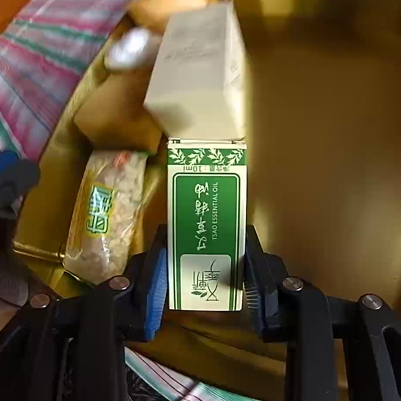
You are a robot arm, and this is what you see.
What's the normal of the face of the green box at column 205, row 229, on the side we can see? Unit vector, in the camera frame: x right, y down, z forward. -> (-0.04, 0.11, -0.99)
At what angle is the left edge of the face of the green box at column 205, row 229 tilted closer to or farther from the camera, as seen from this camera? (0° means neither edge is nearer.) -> Farther by 1°
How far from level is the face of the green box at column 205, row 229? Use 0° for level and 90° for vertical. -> 26°
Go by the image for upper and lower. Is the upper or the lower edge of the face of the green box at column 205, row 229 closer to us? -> Upper
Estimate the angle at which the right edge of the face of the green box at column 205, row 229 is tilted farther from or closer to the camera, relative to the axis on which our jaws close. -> Closer by 2°
